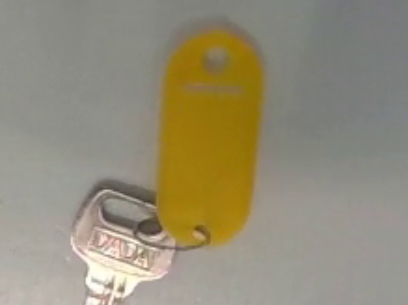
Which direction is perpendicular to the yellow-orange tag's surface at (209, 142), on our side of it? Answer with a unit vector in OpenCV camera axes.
x=0.06, y=0.24, z=-0.97
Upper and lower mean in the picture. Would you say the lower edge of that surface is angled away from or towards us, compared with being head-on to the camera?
Away
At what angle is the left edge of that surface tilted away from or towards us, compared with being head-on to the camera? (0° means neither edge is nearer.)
4° towards
